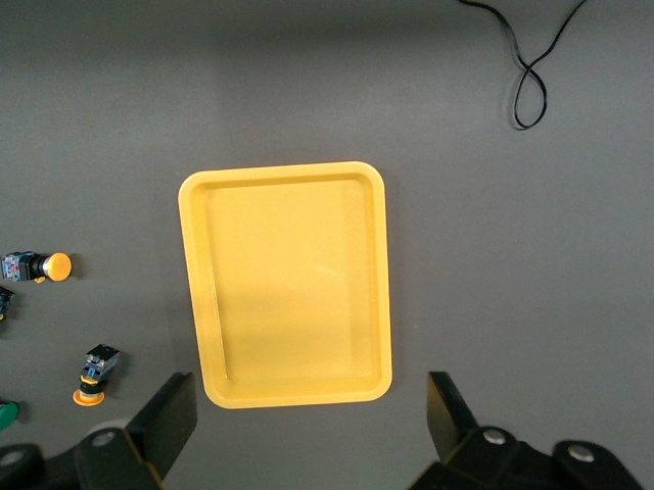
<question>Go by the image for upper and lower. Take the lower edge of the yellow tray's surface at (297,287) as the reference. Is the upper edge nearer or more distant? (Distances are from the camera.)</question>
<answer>Nearer</answer>
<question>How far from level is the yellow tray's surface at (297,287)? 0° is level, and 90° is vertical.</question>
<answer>0°</answer>
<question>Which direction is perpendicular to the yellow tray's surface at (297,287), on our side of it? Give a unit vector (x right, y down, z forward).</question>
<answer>(-0.01, 0.19, -0.98)</answer>
